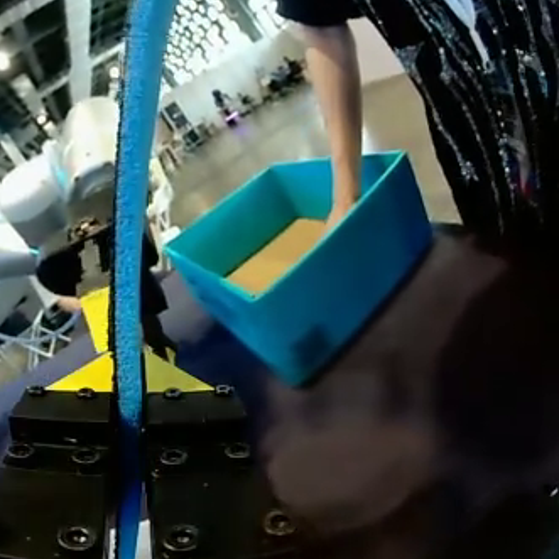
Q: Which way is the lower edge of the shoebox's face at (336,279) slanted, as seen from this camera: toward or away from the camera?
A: away from the camera
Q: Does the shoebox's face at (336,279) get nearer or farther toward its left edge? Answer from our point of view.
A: nearer
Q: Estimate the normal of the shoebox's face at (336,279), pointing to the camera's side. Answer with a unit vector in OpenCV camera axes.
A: [0.56, 0.23, -0.80]
